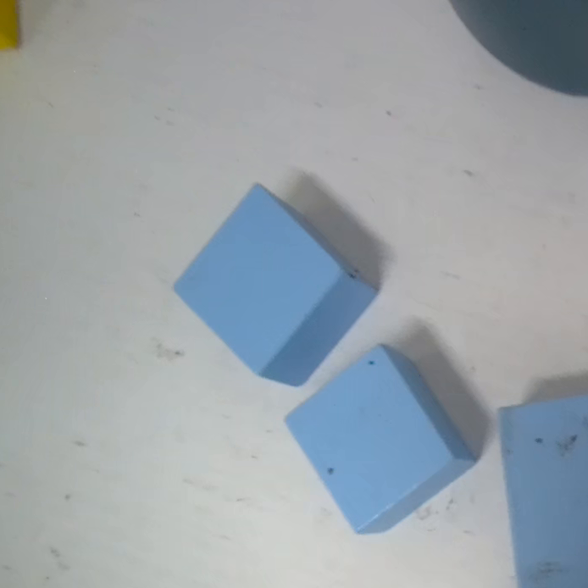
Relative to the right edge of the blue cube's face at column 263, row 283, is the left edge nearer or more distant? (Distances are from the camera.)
More distant

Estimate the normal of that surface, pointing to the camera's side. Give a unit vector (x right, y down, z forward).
(-0.55, -0.28, -0.79)

